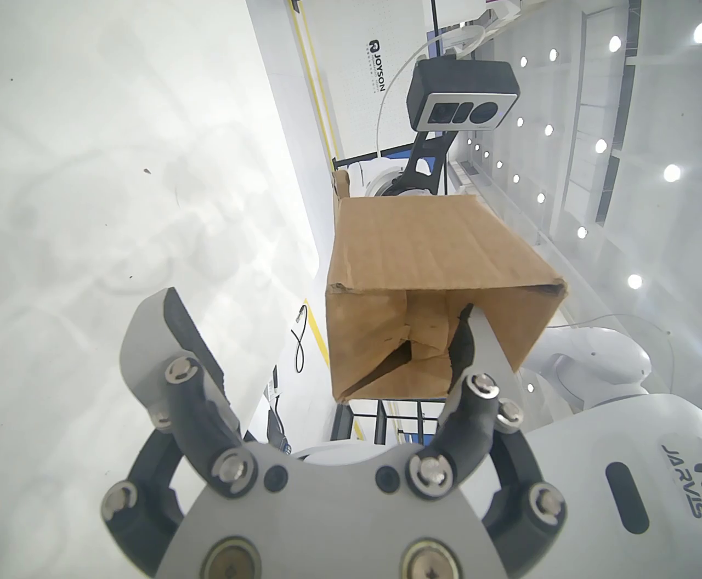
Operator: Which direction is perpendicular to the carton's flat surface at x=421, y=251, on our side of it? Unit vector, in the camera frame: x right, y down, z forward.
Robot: [-0.01, -0.76, -0.65]
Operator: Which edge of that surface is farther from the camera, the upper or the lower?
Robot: Upper
